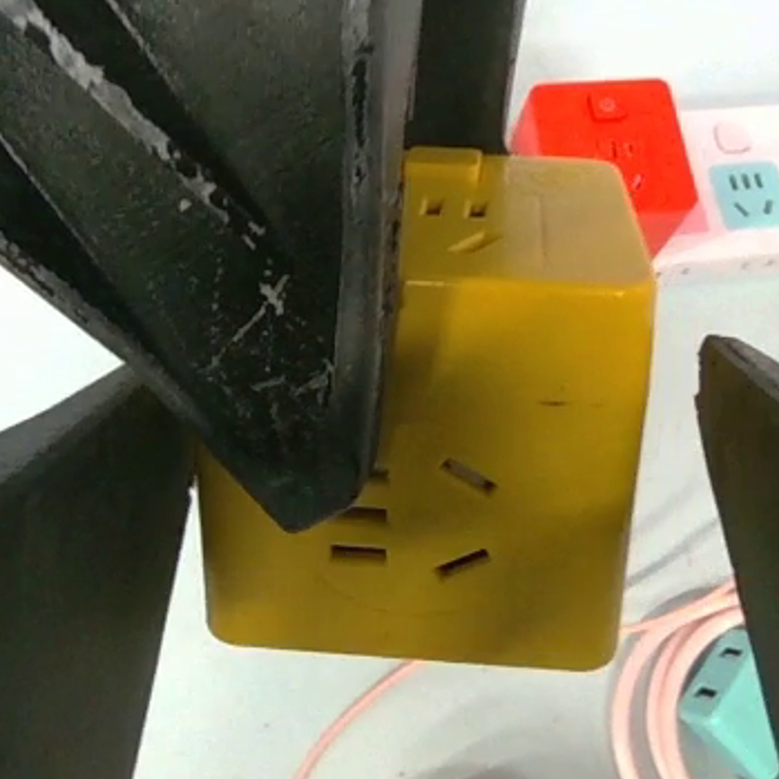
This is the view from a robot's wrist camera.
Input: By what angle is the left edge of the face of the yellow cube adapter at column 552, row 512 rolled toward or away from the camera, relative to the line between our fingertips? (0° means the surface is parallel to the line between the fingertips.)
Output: Away from the camera by 2 degrees.
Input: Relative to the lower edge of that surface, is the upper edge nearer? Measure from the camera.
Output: Yes.
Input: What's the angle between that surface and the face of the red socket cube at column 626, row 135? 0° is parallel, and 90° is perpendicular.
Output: 42 degrees.
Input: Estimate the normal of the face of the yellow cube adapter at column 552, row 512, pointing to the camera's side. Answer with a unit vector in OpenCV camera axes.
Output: (-0.10, 0.45, -0.89)
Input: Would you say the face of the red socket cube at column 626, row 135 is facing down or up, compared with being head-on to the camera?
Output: Up.
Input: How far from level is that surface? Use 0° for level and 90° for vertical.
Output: 3 degrees.
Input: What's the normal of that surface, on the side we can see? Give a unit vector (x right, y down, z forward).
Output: (0.07, -0.25, -0.97)
